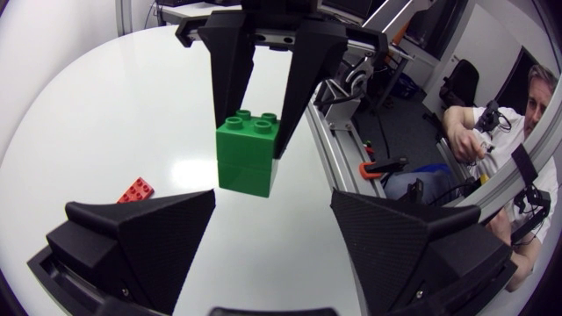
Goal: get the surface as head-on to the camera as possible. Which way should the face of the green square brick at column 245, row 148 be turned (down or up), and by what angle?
turn it up by 27 deg
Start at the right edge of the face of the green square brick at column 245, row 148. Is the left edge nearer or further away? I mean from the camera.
further away
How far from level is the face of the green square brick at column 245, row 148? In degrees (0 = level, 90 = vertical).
68 deg
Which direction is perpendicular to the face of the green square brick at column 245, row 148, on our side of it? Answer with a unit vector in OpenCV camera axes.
x=-0.16, y=0.47, z=-0.87
